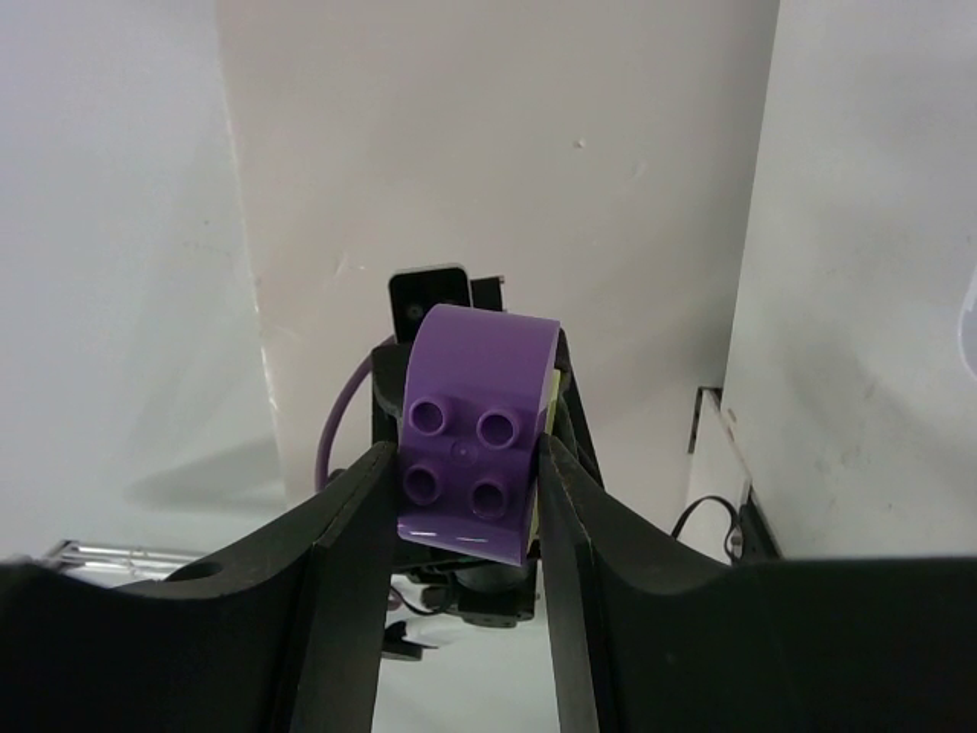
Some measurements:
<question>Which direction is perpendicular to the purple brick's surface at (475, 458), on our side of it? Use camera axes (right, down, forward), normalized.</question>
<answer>[-0.15, 0.08, -0.99]</answer>
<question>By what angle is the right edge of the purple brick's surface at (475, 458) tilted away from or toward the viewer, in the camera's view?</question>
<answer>toward by 10 degrees</answer>
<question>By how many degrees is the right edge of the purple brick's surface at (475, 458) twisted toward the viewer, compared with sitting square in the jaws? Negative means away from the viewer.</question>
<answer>8</answer>
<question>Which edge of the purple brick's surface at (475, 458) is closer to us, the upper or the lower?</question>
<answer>upper</answer>
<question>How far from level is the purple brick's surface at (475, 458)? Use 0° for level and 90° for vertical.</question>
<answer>88 degrees</answer>
